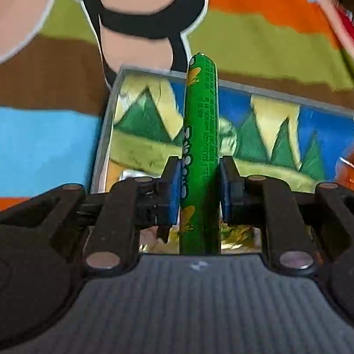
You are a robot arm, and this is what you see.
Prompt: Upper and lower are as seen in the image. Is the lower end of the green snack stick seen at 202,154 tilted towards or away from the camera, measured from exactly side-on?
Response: Towards.

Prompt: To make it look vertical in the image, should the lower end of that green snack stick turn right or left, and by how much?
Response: Turn it 2° right.

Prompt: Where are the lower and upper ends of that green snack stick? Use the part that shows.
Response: 198,255 and 205,53

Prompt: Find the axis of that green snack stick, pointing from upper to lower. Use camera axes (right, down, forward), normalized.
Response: (-0.07, 0.91, -0.40)

